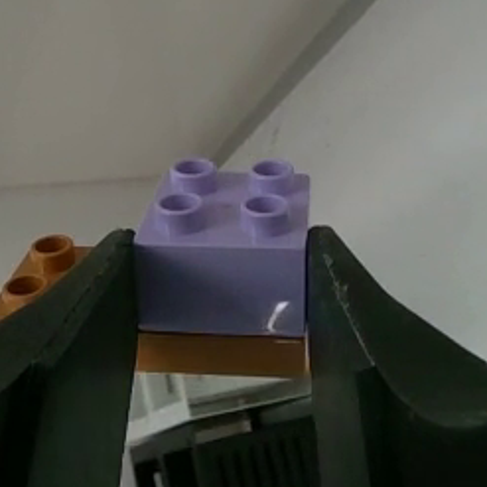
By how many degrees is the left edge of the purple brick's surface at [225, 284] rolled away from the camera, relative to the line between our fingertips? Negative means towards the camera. 4
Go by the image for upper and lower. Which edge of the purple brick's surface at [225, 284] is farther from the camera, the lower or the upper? lower
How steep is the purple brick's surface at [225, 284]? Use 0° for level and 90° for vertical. 61 degrees
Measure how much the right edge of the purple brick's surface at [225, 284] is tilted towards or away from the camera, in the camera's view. 6 degrees towards
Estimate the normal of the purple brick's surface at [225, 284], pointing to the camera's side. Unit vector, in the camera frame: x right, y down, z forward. x=-0.07, y=0.46, z=-0.89
